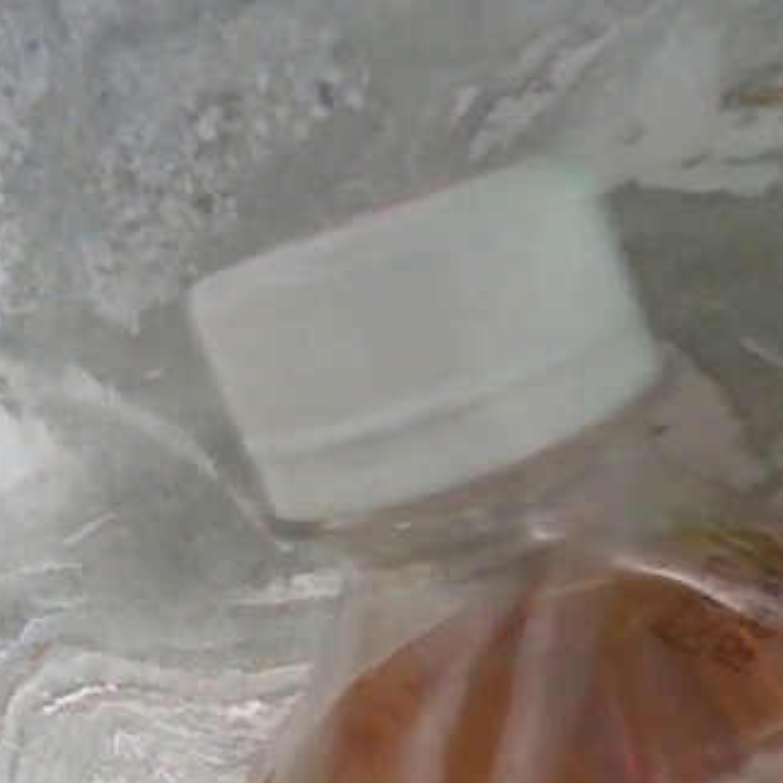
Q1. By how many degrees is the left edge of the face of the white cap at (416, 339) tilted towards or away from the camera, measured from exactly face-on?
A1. 18° away from the camera

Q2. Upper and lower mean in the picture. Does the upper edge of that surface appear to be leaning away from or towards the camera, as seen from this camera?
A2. towards the camera

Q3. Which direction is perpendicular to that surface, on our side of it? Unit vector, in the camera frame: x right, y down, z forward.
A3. x=-0.33, y=0.25, z=-0.91

